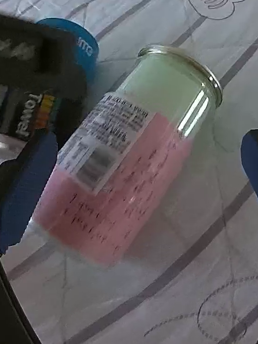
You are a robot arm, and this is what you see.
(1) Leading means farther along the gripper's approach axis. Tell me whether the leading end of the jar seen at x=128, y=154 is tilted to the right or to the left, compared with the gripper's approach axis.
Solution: Right
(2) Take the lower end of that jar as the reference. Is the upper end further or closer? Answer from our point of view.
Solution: Further
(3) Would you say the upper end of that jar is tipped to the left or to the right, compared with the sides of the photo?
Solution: Right
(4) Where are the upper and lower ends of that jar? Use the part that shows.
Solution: x=192, y=57 and x=61, y=248
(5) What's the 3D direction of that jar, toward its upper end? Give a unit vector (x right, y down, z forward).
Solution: (0.55, -0.82, 0.15)
